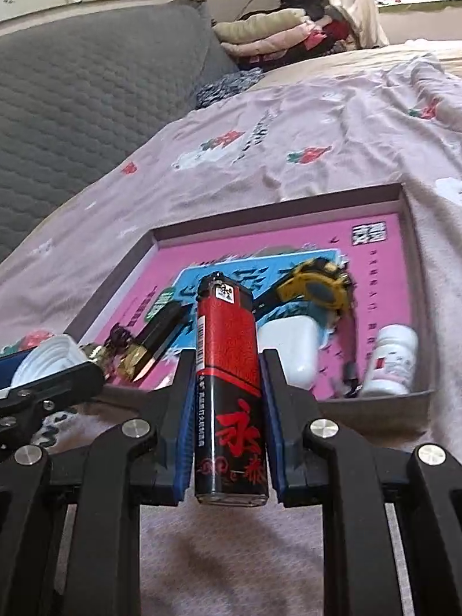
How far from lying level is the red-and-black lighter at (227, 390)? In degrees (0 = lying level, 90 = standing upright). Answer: 12 degrees.
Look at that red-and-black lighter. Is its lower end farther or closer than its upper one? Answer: Closer.
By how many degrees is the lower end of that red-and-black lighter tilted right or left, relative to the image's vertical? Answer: Right by 2 degrees.
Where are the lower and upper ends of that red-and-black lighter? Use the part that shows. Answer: (231, 507) and (224, 272)
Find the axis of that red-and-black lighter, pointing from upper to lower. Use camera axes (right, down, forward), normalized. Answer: [0.03, 0.82, -0.57]
